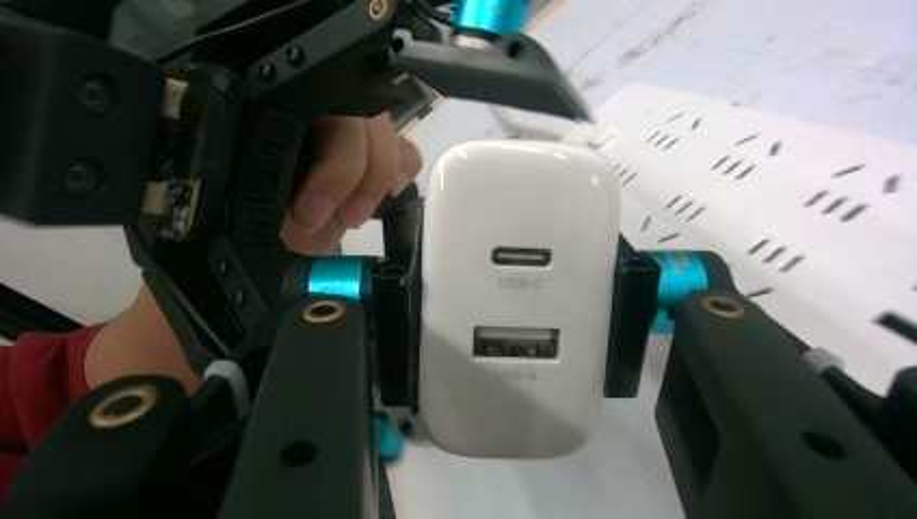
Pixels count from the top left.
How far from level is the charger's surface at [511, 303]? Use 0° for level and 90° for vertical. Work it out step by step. Normal (right, down, forward): [-0.03, 0.13, -0.99]
Up: [-0.53, -0.62, -0.57]
Result: 60°
